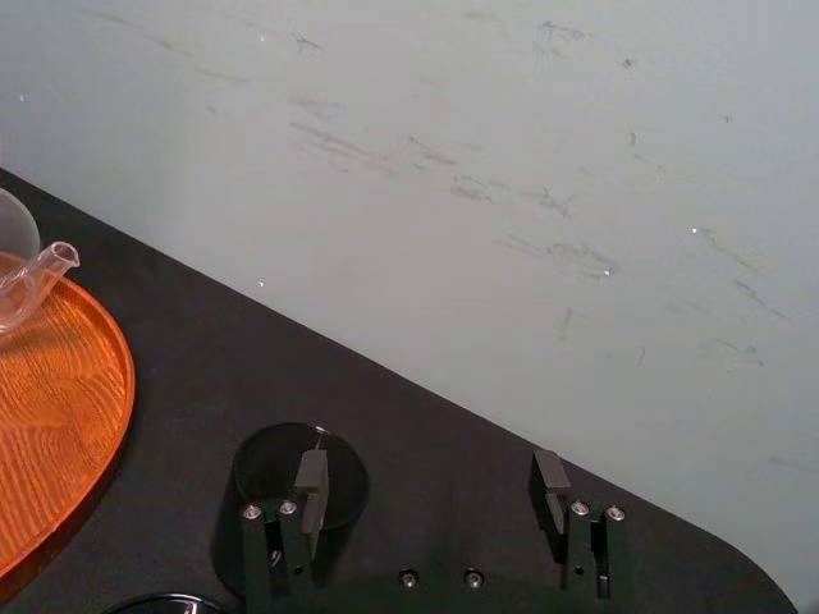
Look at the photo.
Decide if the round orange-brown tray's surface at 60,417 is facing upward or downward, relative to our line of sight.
Up
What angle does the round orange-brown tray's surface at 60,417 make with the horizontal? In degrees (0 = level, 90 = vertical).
2°
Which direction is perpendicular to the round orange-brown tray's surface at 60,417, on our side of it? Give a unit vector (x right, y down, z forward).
x=0.33, y=-0.84, z=-0.43
